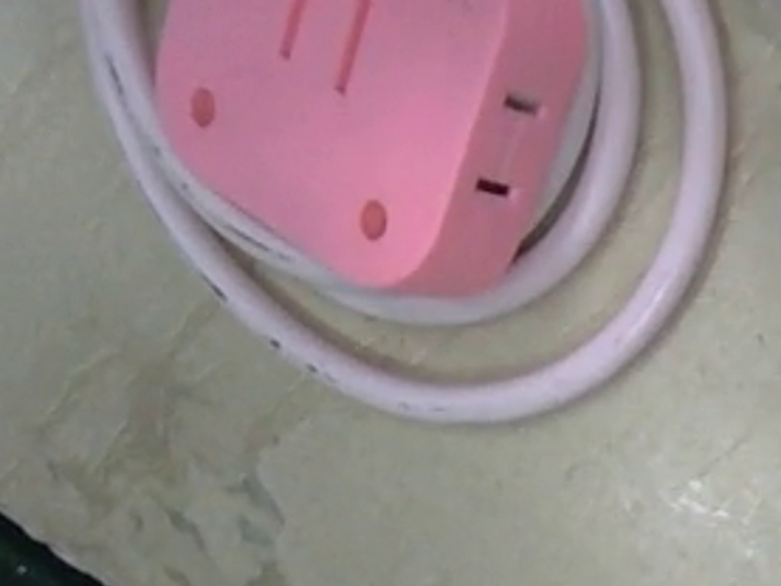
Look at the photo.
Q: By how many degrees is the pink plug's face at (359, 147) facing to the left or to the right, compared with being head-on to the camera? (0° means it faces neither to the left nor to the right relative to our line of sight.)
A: 44° left
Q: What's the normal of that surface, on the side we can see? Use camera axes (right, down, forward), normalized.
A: (-0.68, -0.02, -0.74)
